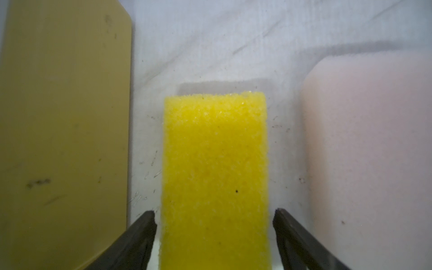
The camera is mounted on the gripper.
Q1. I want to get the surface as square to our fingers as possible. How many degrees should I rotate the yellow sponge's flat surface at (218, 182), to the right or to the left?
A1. turn it right by 6°

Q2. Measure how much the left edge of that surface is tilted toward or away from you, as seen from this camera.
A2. away by 4°

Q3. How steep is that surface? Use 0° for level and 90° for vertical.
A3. 3°

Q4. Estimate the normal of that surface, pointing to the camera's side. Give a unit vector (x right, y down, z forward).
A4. [-0.08, -0.10, -0.99]

